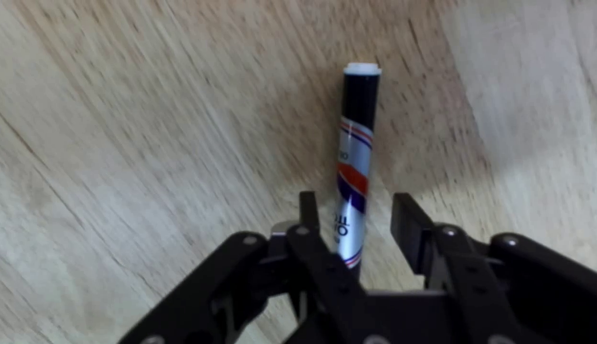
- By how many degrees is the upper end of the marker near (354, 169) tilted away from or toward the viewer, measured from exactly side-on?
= 21 degrees toward
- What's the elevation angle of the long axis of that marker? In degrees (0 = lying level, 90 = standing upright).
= 0 degrees
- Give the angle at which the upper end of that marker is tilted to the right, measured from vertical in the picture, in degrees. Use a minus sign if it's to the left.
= 4
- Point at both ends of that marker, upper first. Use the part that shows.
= (362, 63) and (346, 274)
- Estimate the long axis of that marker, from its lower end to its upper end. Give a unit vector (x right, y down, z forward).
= [0.02, -0.94, -0.34]
